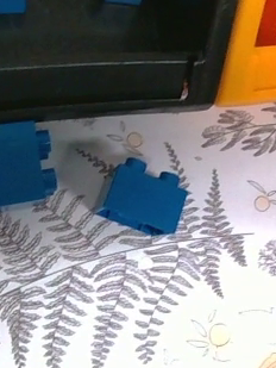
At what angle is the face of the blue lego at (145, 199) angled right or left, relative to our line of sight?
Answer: 15 degrees right
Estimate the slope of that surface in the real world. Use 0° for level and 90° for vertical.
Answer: 1 degree
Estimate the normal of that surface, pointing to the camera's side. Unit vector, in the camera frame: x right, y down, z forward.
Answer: [0.25, -0.13, -0.96]
